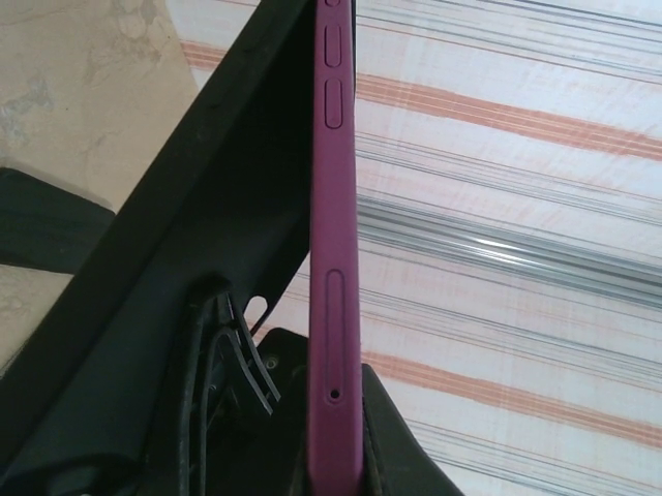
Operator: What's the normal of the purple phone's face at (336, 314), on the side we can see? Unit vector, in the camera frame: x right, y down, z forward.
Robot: x=0.04, y=-0.35, z=-0.94
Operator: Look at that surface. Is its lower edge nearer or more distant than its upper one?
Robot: nearer
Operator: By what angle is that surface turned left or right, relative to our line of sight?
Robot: 3 degrees right
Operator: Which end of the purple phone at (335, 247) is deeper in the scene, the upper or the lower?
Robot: the upper end
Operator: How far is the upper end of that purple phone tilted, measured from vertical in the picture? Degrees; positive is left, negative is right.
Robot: 0
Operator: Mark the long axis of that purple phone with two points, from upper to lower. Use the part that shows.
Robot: (336, 0) and (333, 495)
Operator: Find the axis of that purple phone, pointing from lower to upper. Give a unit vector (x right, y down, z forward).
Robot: x=0.01, y=-0.94, z=0.35
